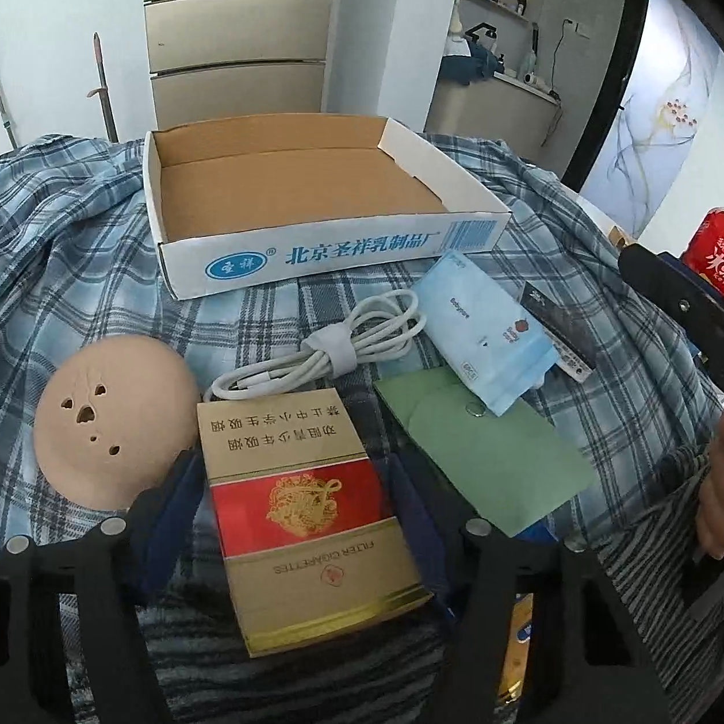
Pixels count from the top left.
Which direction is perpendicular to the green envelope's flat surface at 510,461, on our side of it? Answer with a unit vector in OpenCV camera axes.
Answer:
(0.08, -0.77, -0.64)
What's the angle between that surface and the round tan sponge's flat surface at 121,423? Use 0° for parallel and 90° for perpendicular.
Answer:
20°
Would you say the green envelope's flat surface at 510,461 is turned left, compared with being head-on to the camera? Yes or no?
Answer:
No
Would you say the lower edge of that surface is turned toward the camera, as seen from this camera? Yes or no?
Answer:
Yes
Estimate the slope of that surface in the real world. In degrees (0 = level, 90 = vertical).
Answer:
19°
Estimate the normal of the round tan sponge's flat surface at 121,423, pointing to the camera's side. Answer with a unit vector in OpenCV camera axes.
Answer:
(0.24, -0.53, -0.82)
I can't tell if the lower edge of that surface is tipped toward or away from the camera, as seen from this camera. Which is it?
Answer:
Toward the camera
